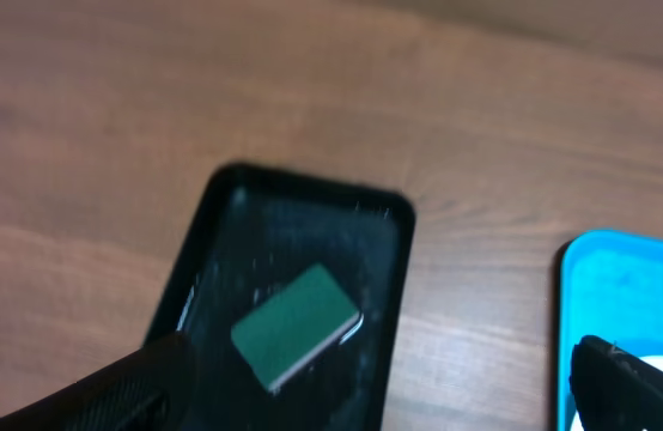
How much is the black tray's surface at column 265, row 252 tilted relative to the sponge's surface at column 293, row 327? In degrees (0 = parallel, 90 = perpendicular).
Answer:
1°
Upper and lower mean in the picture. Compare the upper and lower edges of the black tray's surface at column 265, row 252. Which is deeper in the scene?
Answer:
upper
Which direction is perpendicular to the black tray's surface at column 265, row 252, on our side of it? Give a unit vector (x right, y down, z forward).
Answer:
x=-0.04, y=-0.38, z=-0.92
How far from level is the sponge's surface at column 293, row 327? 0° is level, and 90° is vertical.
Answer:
2°
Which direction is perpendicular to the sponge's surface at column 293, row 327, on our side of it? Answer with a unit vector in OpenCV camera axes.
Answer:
x=-0.04, y=-0.37, z=-0.93
